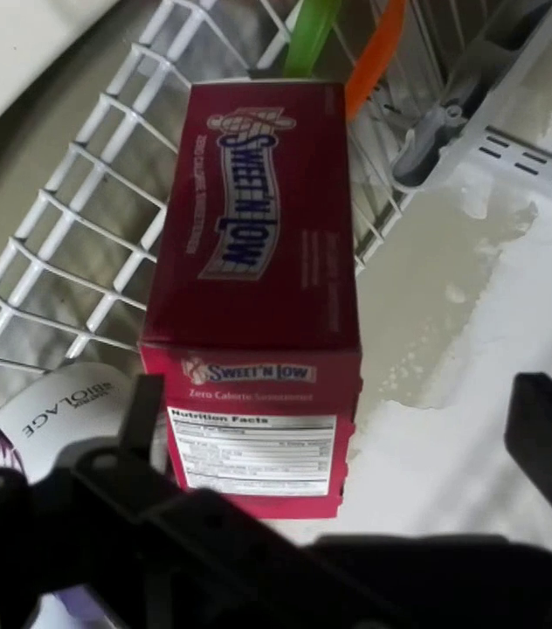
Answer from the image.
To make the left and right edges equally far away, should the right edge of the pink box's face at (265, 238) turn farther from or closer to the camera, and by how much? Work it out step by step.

Normal (right, down, forward): [-0.02, -0.62, -0.78]
Result: Turn it farther from the camera by 3 degrees.

